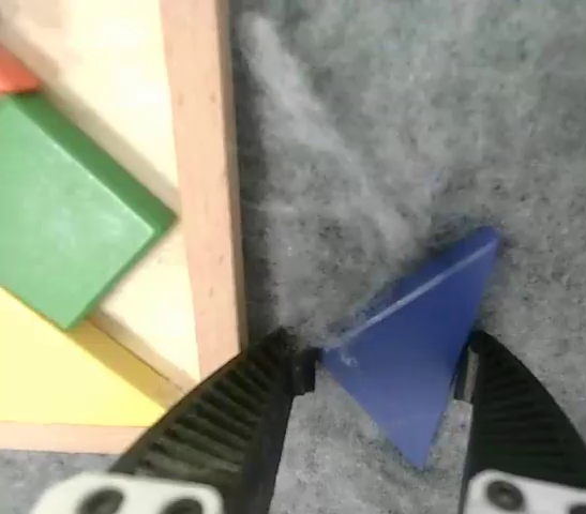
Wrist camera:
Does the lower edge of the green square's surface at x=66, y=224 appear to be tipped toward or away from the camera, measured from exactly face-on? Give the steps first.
Normal (right, down, forward): [-0.09, 0.41, -0.91]
Result: Away.
